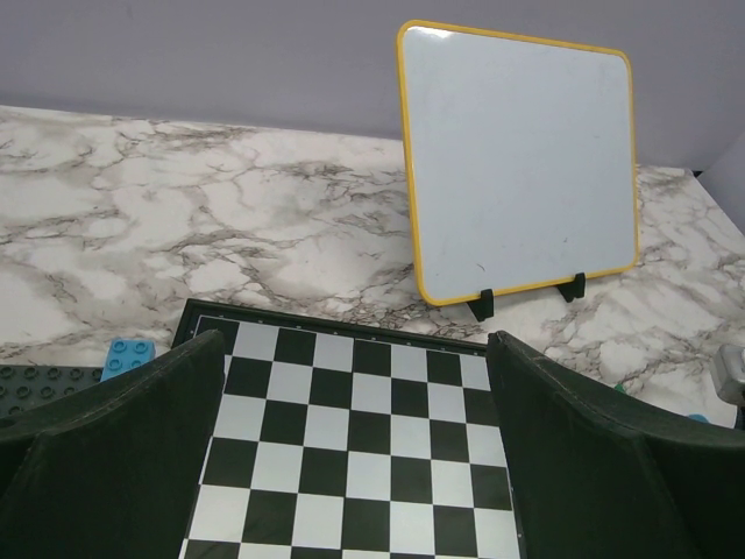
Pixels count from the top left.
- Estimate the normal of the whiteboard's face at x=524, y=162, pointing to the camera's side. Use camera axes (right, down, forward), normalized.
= x=0.44, y=0.06, z=-0.89
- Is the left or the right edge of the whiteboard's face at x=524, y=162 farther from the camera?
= The right edge.
